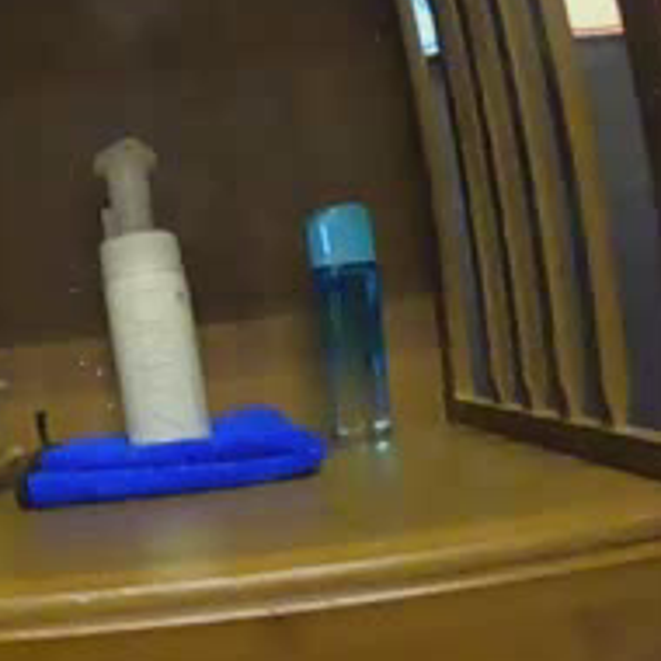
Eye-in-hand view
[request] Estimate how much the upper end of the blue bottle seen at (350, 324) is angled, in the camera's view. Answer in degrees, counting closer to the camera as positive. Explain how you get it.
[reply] Ends: upper (335, 203); lower (362, 445)
Axis, lower to upper (right, down, forward): x=-0.10, y=-0.99, z=-0.06
Result: 3
